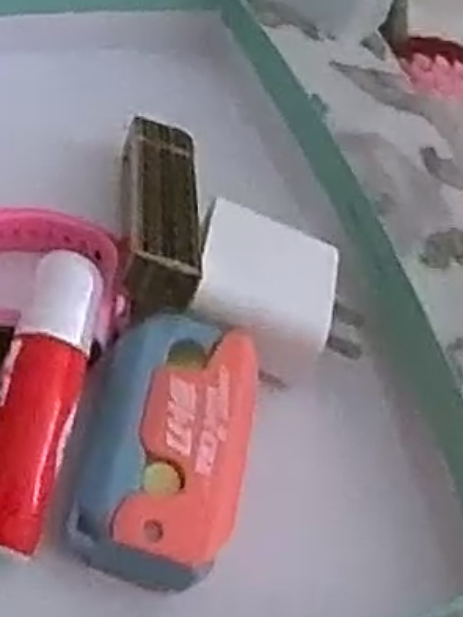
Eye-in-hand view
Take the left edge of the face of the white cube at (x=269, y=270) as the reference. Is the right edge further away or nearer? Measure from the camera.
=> Further away.
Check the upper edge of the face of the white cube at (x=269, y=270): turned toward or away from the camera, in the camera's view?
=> Away.
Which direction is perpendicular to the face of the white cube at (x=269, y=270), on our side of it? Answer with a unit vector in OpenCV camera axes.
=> x=0.36, y=-0.59, z=-0.72
